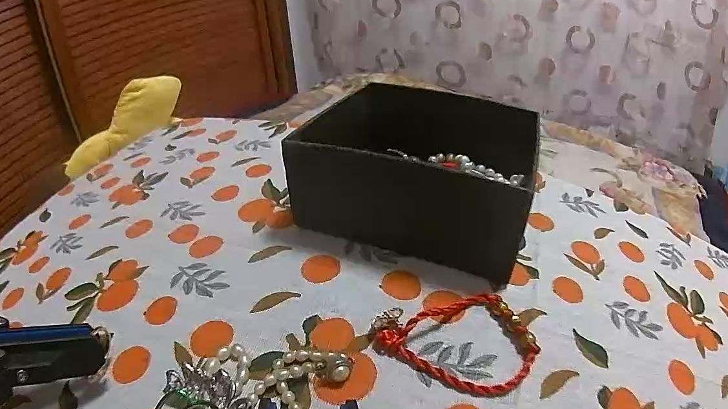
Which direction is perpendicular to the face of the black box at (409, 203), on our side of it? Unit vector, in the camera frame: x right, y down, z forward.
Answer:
x=-0.40, y=0.51, z=-0.76
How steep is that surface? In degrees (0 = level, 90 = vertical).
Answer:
89°
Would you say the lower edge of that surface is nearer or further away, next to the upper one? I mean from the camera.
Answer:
further away
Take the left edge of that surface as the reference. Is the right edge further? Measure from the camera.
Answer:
nope
